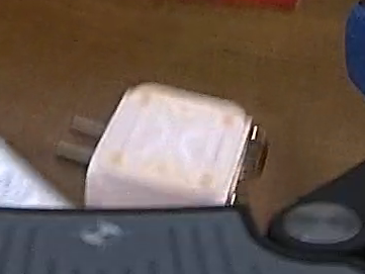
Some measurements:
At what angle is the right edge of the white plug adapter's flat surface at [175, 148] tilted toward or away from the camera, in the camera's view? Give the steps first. Normal (right, down, forward): [0.08, -0.63, -0.77]
Result: Away from the camera by 5 deg.
